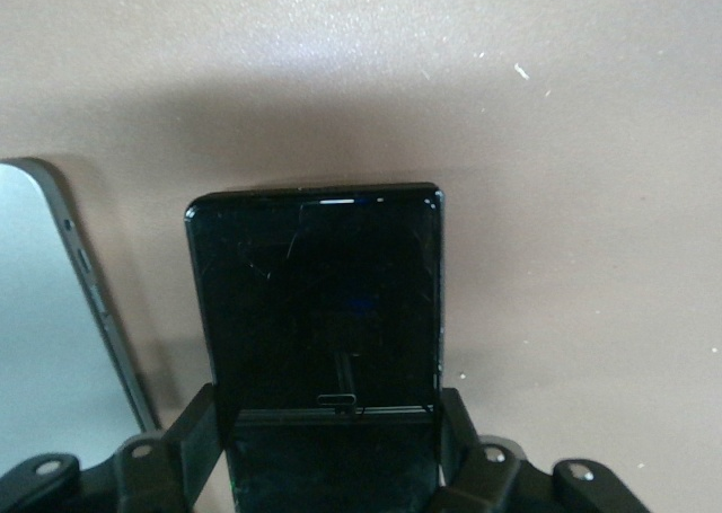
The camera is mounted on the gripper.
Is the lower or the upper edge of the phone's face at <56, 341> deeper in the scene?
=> lower
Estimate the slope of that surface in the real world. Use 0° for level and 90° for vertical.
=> 1°
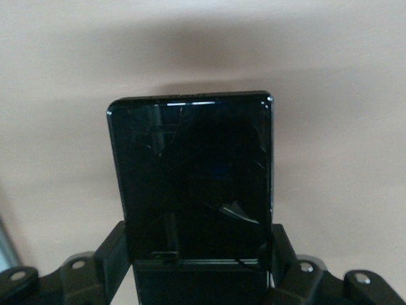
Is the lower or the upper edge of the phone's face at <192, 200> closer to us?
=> upper
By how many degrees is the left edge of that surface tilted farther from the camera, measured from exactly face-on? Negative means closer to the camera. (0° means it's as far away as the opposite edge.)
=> 8
